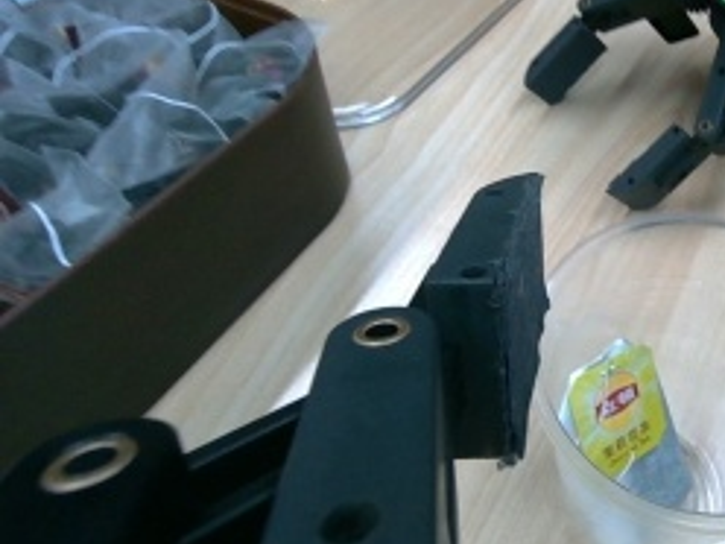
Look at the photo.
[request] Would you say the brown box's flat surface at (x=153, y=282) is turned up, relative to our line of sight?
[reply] No
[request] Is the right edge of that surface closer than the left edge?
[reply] No
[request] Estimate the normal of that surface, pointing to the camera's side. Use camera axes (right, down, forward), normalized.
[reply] (0.80, 0.39, -0.45)
